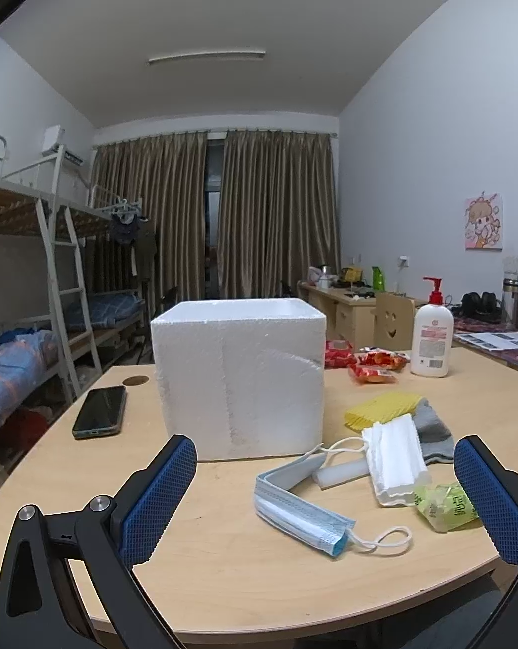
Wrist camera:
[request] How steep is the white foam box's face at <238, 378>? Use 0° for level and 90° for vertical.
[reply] 89°
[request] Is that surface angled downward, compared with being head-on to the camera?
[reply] yes
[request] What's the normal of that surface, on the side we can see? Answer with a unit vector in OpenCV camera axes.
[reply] x=0.06, y=0.19, z=-0.98
